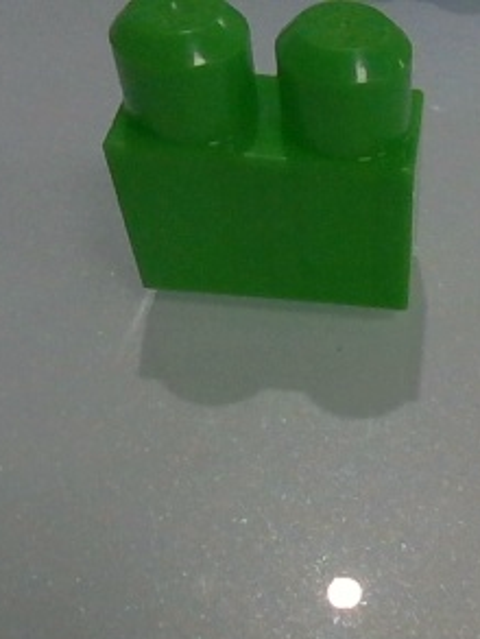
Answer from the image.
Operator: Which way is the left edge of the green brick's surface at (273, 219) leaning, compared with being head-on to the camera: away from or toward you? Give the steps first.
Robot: Normal (right, down, forward): x=-0.20, y=0.70, z=-0.68
Result: Away
